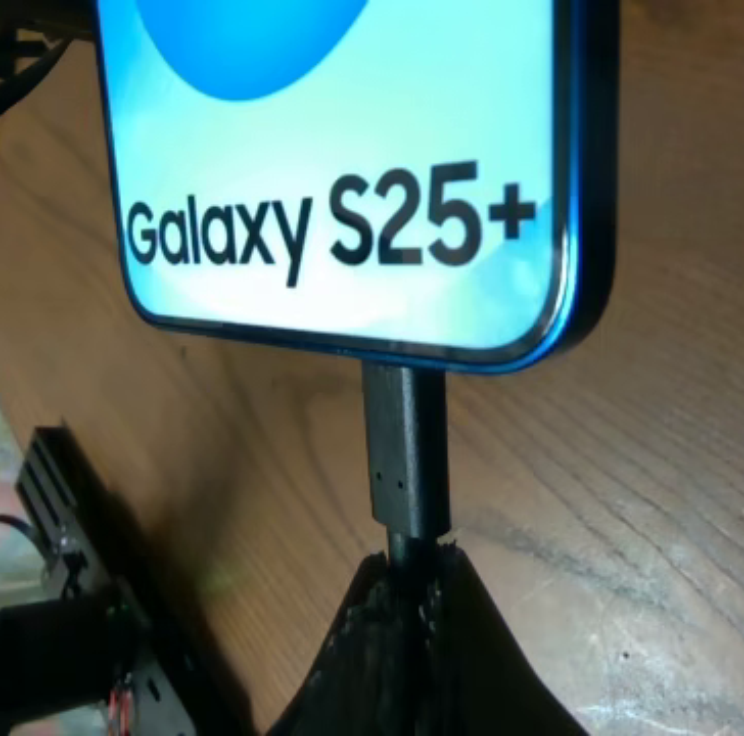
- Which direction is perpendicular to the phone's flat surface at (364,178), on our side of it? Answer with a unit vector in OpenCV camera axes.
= [-0.68, 0.17, -0.71]
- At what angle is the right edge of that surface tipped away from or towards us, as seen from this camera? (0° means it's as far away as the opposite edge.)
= 43 degrees towards us.
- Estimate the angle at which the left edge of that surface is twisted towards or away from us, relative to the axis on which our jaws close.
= 40 degrees away from us.
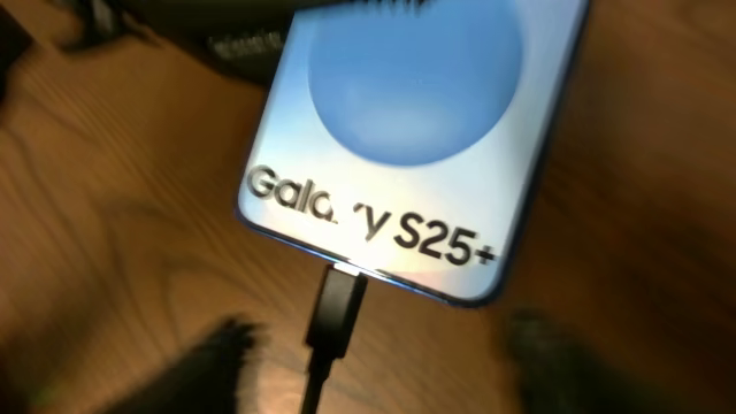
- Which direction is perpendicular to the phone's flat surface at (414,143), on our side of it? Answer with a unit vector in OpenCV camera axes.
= [-0.22, -0.09, -0.97]
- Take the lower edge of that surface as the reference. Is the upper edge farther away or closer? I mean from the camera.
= Farther away.
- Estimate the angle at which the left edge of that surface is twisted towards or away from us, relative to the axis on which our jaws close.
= 13 degrees away from us.
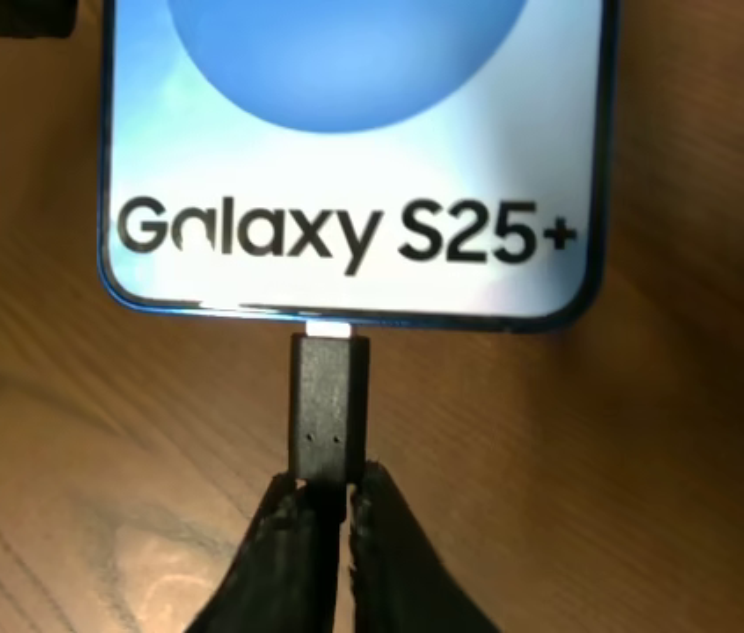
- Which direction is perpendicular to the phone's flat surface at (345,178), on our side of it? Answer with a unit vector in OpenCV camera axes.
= [-0.06, 0.10, -0.99]
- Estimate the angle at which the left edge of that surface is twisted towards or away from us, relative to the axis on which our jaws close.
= 8 degrees away from us.
